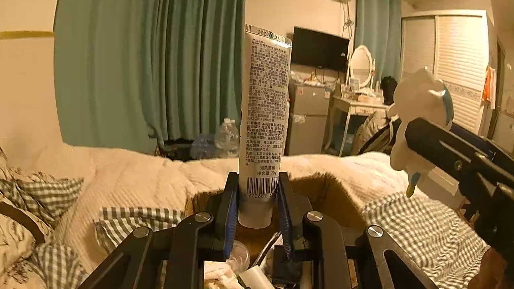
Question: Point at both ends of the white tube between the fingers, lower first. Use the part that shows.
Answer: (254, 228) and (266, 25)

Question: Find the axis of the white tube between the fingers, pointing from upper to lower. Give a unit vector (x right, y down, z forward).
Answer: x=-0.06, y=0.99, z=0.12

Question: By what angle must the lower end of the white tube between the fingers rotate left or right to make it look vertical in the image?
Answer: Turn it 3 degrees right

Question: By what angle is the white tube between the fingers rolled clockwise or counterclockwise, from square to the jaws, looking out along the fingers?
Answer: 3 degrees clockwise

